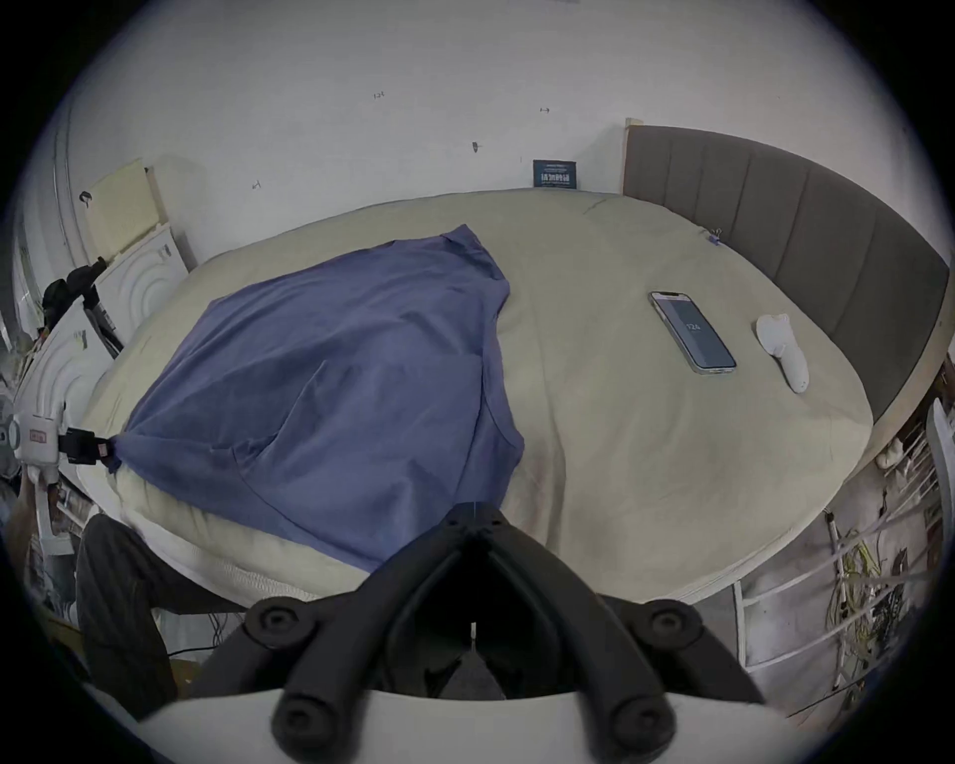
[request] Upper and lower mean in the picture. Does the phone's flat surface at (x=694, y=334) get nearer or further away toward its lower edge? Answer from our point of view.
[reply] nearer
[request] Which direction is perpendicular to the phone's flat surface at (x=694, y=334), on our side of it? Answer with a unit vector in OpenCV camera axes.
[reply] x=-0.09, y=-0.63, z=-0.77
